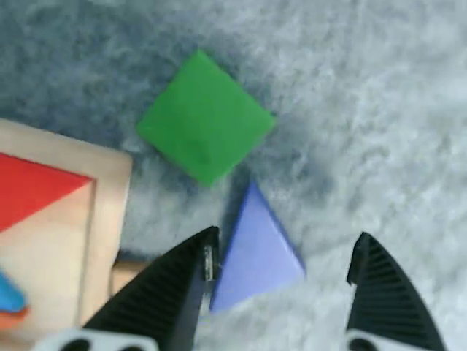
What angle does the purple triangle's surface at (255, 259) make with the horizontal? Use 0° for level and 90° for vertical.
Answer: 1 degree.
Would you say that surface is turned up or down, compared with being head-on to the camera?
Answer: Down.
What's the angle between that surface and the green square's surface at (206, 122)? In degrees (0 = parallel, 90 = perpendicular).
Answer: 1 degree.
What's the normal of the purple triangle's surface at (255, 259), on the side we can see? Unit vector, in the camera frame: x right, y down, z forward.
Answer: [-0.03, 0.35, -0.93]
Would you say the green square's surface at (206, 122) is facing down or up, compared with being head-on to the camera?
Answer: Down.
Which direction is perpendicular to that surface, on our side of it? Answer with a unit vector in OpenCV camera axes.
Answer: [-0.03, 0.33, -0.94]
